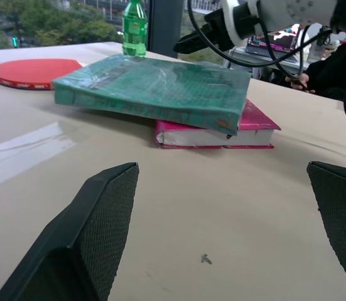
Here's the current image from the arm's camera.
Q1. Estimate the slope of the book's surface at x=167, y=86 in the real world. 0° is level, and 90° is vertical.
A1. 8 degrees

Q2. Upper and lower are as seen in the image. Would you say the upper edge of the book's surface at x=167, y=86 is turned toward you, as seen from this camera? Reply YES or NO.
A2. NO

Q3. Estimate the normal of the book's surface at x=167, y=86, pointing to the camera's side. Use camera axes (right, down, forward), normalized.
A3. (0.01, -0.81, -0.58)

